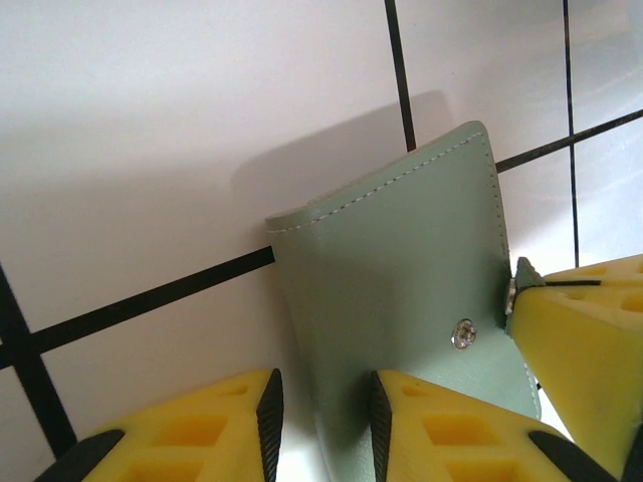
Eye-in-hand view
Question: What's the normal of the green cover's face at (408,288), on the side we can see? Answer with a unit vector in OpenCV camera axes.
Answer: x=0.52, y=0.10, z=-0.85

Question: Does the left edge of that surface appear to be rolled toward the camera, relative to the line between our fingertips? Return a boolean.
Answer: True

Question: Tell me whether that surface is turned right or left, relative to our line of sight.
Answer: Right.

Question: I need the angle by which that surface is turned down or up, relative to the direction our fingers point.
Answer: 19° up.

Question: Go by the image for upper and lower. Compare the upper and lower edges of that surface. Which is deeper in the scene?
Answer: Lower.

